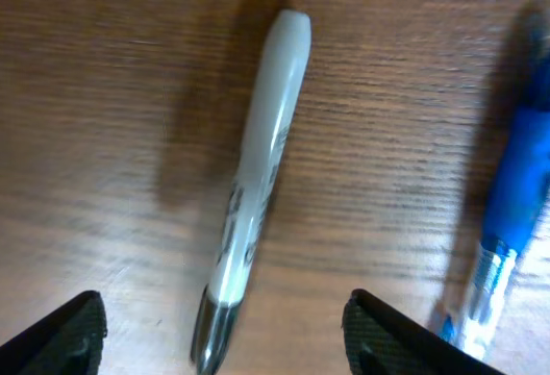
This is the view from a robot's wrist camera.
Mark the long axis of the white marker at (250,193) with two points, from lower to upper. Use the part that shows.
(203,374) and (297,12)

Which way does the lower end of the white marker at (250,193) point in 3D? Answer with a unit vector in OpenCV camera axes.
(-0.25, 0.87, 0.42)

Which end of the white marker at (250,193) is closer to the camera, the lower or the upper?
the upper end

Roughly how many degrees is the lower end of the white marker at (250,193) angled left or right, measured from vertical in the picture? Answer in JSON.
{"direction": "left", "degrees": 15}

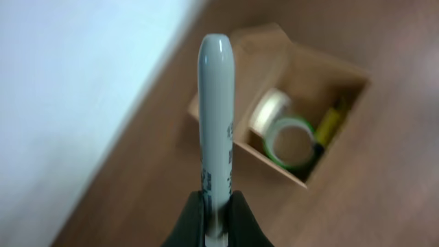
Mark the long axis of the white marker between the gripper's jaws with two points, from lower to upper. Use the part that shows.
(216,246) and (216,34)

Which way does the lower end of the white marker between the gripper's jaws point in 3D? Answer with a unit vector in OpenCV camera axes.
(0.00, 0.93, 0.36)

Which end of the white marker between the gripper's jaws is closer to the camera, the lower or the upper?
the upper end

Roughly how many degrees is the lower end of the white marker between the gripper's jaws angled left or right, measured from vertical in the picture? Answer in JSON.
{"direction": "none", "degrees": 0}

